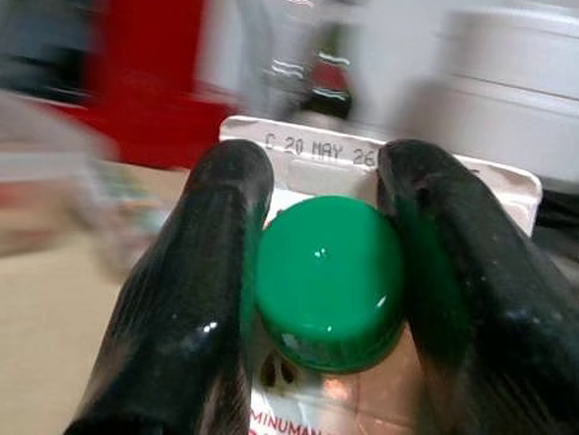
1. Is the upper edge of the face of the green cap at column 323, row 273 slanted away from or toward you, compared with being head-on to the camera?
Away from me.
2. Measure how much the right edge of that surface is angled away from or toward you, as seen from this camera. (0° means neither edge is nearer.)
0°.
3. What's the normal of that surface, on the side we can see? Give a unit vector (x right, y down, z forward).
x=-0.05, y=-0.56, z=-0.82
